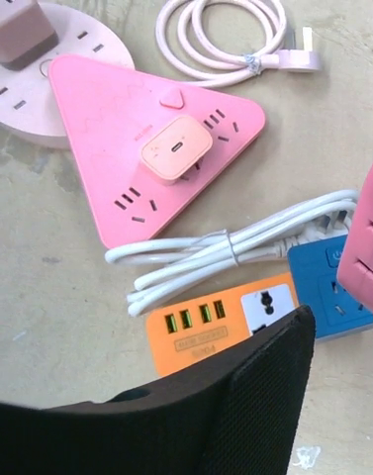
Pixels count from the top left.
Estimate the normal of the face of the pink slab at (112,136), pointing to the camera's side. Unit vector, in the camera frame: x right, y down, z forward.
[0.04, -0.02, -1.00]
